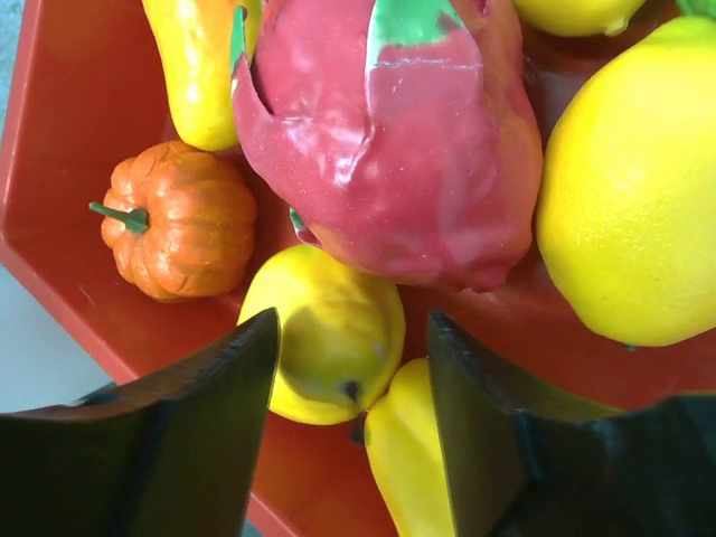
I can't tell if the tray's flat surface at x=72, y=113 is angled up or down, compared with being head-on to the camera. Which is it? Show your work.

Normal (right, down, forward): [0.72, 0.54, -0.44]
Result: down

